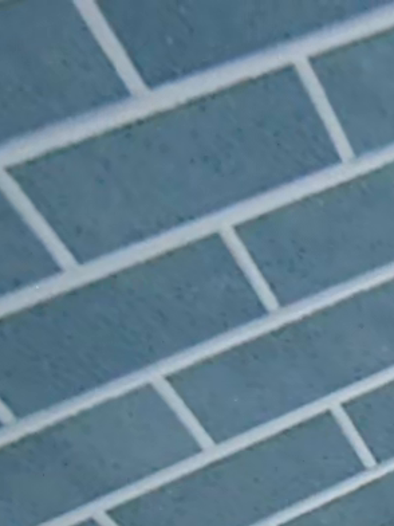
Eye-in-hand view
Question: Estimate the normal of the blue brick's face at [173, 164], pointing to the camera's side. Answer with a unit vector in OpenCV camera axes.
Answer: x=0.15, y=0.34, z=-0.93

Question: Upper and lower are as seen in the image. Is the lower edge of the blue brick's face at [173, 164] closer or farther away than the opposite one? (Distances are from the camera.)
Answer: farther away

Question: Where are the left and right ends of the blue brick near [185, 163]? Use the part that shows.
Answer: [46, 221] and [315, 109]

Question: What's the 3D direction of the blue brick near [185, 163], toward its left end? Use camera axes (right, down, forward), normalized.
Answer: x=-0.87, y=0.50, z=0.04

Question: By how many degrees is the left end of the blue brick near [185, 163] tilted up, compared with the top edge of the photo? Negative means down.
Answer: -22

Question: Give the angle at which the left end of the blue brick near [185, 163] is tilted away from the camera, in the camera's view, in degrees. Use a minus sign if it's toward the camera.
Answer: 0

